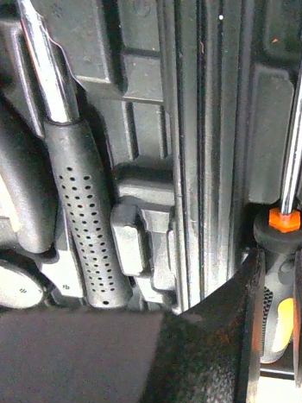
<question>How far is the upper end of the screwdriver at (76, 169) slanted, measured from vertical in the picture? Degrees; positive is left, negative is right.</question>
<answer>15</answer>
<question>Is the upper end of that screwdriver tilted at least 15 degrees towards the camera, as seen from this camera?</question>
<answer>Yes</answer>
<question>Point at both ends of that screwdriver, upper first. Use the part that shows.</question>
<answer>(30, 0) and (114, 308)</answer>
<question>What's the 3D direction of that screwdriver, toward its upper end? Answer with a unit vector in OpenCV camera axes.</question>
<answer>x=-0.10, y=-0.82, z=-0.56</answer>
